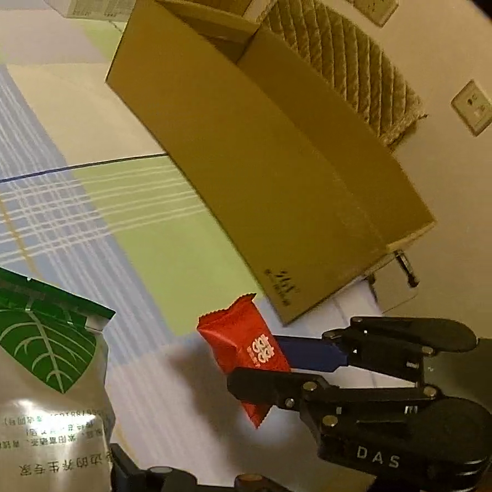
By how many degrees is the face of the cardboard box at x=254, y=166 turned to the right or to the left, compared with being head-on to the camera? 37° left
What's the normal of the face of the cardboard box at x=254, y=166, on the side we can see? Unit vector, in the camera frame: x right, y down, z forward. (-0.63, 0.21, -0.75)
